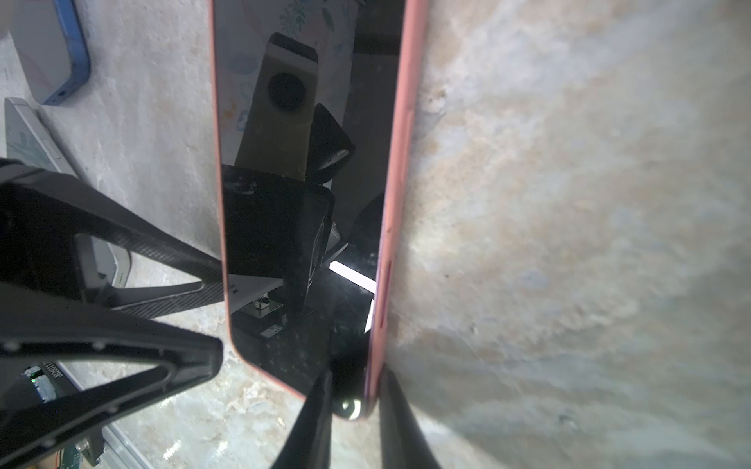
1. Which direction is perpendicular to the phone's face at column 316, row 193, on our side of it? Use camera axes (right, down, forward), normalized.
(-0.36, 0.18, -0.91)
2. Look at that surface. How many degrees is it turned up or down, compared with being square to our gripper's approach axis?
15° up
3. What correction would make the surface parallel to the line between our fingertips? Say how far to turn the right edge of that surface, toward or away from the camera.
turn it 26° away from the camera
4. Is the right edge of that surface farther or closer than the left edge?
closer
